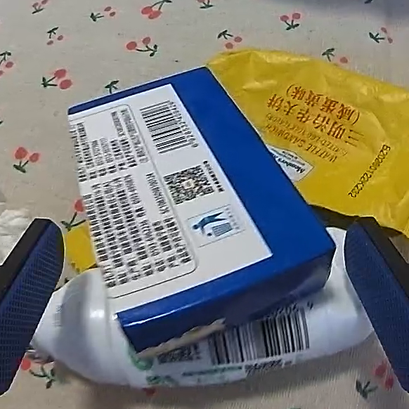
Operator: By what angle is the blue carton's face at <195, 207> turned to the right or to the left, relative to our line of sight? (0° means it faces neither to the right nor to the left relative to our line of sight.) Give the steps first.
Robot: Normal (right, down, forward): x=-0.05, y=-0.61, z=-0.79
Result: 5 degrees left
